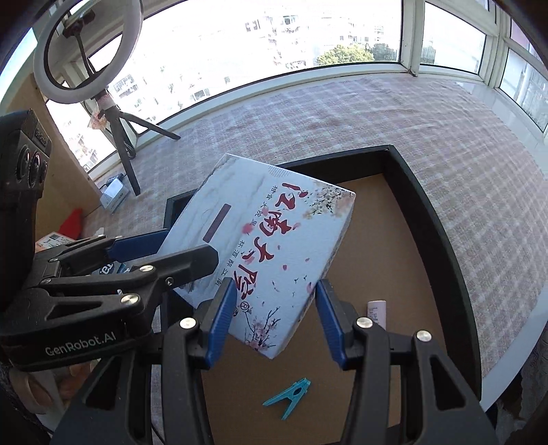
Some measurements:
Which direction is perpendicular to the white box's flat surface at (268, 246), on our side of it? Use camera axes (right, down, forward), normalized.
(-0.23, -0.40, -0.89)

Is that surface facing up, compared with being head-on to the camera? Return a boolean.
True

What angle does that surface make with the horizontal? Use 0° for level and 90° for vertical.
6 deg.

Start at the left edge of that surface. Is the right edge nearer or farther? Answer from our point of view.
Nearer.

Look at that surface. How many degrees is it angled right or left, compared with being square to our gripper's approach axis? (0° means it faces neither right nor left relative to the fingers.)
16 deg left.

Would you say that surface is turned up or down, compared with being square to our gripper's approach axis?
Up.

